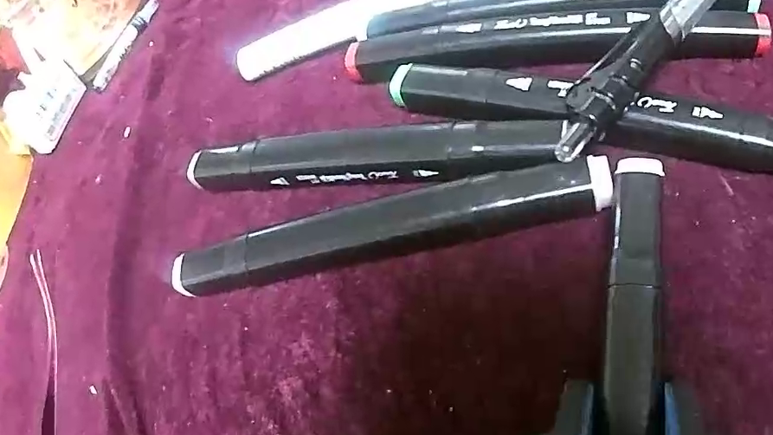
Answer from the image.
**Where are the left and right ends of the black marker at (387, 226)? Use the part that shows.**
(171, 285) and (611, 178)

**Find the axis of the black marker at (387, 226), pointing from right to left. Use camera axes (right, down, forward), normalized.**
(-0.90, 0.21, 0.37)

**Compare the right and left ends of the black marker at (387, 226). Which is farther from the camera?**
Left

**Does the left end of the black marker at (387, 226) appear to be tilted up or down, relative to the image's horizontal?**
Down

